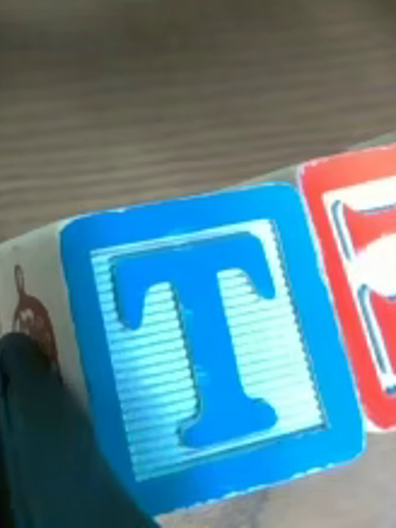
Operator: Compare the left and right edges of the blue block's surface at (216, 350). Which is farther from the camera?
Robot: right
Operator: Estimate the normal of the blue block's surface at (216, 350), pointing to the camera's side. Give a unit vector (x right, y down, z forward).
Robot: [0.44, -0.07, -0.90]
